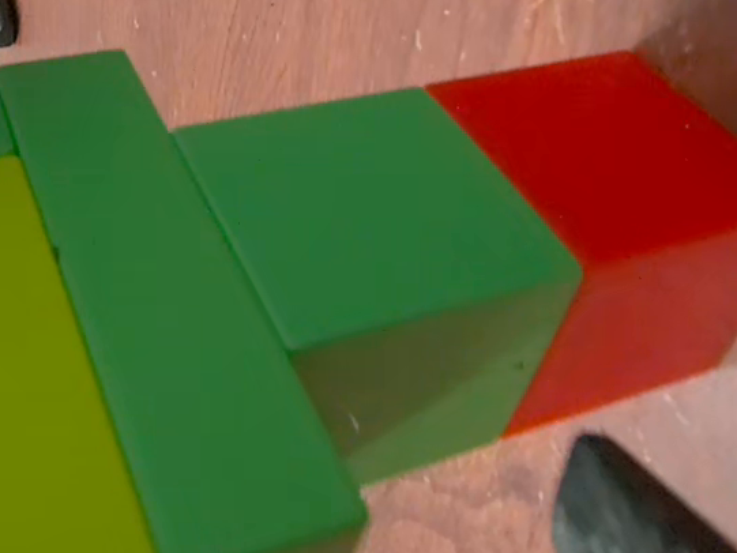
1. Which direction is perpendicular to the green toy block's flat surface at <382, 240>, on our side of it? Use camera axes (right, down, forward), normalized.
x=0.25, y=-0.67, z=-0.70
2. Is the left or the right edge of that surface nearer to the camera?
left
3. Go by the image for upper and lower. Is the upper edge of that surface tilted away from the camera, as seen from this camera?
yes
